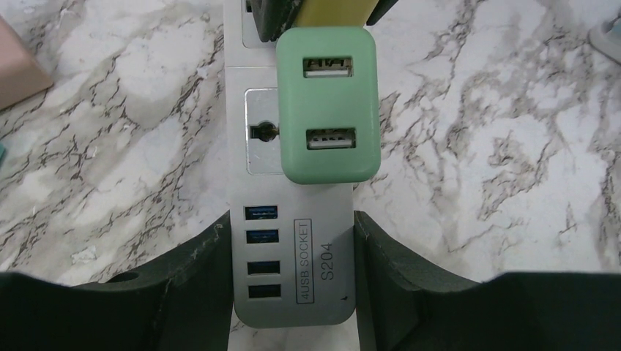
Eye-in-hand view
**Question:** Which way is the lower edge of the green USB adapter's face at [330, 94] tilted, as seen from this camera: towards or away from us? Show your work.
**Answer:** Normal (right, down, forward): [0.05, -0.17, -0.98]
Result: Towards.

